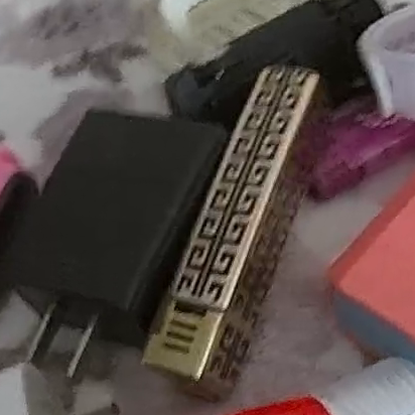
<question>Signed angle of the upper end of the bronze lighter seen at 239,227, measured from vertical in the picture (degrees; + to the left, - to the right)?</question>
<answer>-19</answer>
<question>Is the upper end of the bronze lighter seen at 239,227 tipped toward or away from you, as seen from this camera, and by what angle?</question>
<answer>20° away</answer>
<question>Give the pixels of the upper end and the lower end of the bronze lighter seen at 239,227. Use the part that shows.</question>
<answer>298,65 and 186,392</answer>
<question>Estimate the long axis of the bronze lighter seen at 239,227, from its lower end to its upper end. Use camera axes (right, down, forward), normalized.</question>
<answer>x=0.31, y=-0.89, z=0.33</answer>
